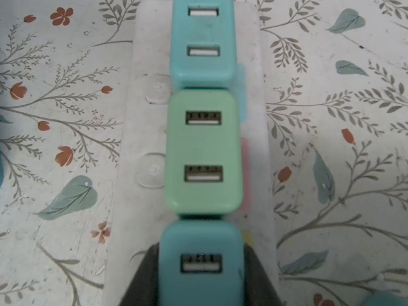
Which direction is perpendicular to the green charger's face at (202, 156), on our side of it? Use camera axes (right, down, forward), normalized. [0.02, -0.20, -0.98]
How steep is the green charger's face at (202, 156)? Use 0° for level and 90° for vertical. 1 deg
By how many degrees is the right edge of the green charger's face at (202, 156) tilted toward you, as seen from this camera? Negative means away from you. -1
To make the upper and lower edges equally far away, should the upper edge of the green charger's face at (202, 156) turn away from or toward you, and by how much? turn it 11 deg toward me
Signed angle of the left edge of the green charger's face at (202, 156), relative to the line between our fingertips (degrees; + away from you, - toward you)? 0
